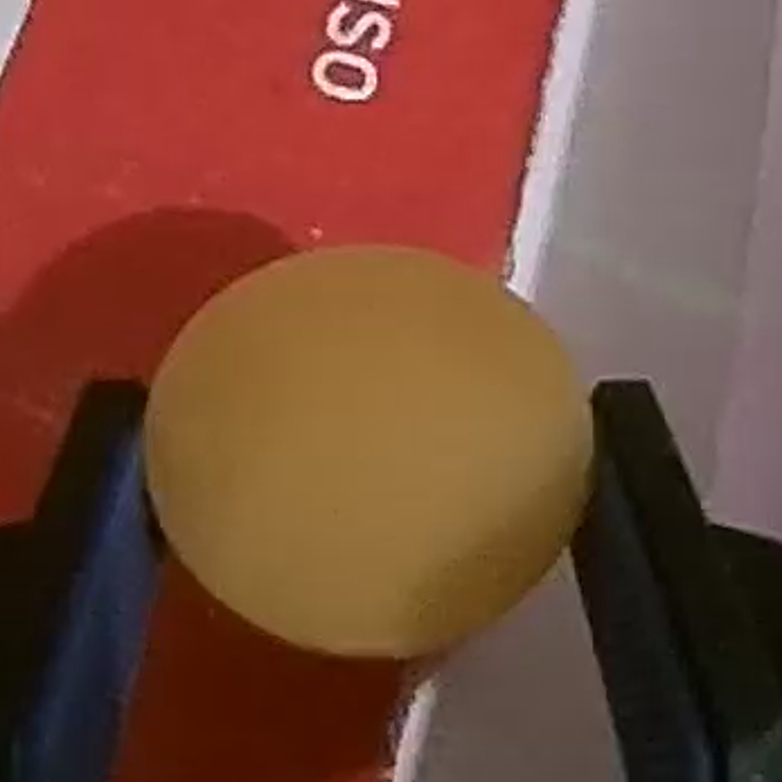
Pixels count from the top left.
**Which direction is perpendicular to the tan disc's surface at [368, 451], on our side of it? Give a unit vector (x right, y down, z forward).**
[0.01, -0.24, -0.97]

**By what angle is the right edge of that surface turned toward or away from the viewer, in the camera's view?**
0 degrees

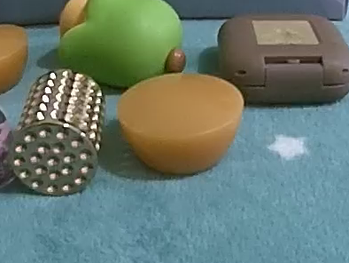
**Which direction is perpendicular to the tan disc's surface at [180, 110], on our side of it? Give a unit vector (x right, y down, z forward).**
[-0.05, -0.80, -0.60]

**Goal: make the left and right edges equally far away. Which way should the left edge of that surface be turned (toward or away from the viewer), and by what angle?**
turn it toward the viewer by 4 degrees

